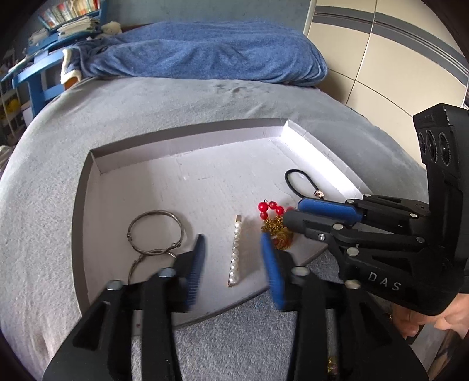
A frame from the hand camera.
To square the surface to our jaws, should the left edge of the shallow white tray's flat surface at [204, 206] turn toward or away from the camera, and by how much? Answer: turn it away from the camera by 8°
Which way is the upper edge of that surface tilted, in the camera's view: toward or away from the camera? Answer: away from the camera
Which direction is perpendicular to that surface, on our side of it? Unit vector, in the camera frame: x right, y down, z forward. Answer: [0.15, -0.68, -0.72]
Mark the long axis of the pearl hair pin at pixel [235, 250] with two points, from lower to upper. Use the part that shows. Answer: [232, 286] and [238, 214]
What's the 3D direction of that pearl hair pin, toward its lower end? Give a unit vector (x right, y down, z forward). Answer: [-0.08, 0.63, -0.77]
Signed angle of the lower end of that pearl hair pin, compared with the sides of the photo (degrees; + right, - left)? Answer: -5
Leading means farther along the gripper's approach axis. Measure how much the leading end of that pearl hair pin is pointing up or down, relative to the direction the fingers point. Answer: up by 25°
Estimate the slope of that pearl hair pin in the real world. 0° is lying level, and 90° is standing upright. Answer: 5°
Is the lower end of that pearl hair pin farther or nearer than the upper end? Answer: nearer
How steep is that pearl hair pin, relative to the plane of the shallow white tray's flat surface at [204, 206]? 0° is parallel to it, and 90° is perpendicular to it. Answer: 6°
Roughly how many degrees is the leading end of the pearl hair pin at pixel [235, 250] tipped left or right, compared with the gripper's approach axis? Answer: right by 5°
